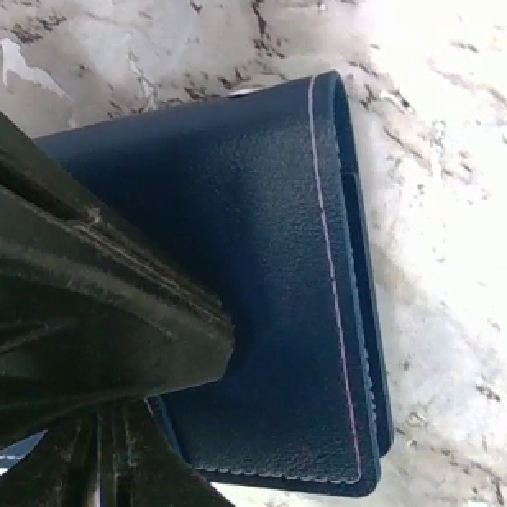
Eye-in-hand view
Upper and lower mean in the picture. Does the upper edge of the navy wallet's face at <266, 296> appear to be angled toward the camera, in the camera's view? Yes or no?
yes
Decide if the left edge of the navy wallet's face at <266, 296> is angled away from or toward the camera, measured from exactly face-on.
away from the camera
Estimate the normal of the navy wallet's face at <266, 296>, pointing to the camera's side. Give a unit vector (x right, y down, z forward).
[-0.32, 0.26, -0.91]
